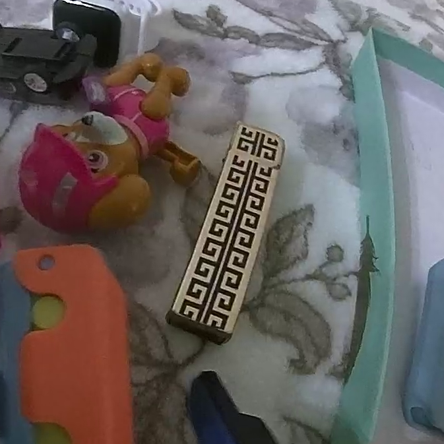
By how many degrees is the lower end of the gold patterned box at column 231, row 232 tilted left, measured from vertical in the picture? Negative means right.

19

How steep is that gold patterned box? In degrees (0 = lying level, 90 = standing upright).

0°.

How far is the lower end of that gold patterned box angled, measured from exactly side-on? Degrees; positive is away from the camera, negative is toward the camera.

-30

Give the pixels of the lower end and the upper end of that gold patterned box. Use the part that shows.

column 193, row 334 and column 263, row 129

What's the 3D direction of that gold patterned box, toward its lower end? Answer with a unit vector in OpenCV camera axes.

x=-0.30, y=0.82, z=-0.48

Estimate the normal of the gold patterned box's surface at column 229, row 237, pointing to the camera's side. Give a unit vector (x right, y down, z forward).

x=0.17, y=-0.45, z=-0.88

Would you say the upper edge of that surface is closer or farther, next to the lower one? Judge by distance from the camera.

Farther.

